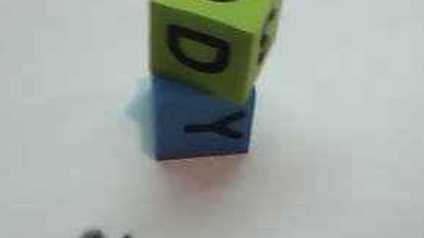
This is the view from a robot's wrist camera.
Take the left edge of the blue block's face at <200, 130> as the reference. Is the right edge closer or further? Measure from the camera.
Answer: further
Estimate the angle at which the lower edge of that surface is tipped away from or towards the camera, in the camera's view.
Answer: away by 54°
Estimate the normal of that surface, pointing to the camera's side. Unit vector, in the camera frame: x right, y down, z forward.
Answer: [0.14, 0.80, -0.59]
